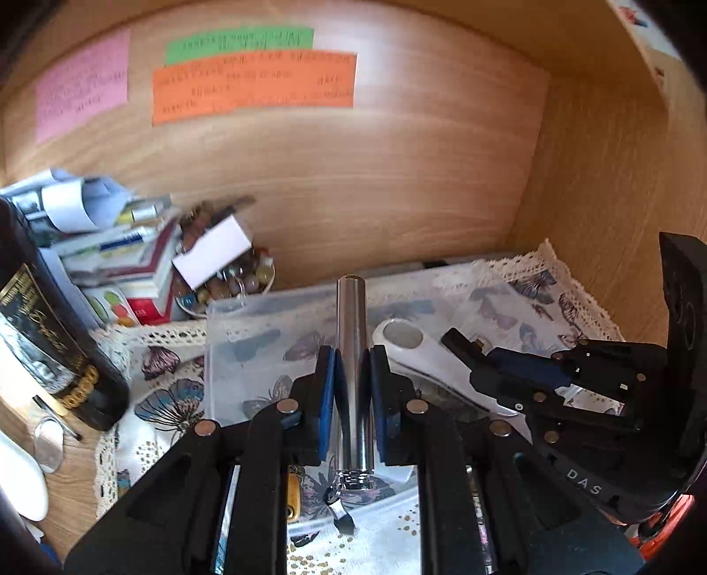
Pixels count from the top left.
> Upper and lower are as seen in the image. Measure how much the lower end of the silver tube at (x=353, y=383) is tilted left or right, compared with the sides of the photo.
2° right
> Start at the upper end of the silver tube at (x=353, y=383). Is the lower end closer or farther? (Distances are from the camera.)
Closer
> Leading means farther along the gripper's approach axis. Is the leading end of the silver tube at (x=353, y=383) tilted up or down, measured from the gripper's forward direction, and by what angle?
39° up
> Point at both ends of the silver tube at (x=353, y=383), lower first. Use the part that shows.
(x=357, y=489) and (x=349, y=275)
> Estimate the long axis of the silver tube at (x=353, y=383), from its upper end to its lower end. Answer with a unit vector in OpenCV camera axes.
[0.03, 0.82, -0.58]
